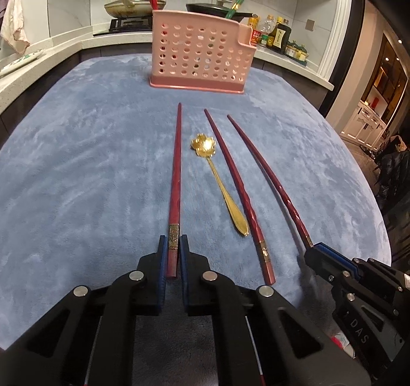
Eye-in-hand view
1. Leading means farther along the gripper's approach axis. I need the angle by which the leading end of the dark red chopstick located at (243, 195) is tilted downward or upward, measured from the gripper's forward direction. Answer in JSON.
{"direction": "up", "degrees": 41}
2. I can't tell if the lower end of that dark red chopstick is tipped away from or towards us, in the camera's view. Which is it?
towards
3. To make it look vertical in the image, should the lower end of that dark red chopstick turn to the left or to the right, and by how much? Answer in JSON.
{"turn": "left", "degrees": 20}
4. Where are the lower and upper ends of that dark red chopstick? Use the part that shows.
(270, 285) and (205, 109)
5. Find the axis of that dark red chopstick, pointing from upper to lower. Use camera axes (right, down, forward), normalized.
[0.22, 0.83, -0.51]
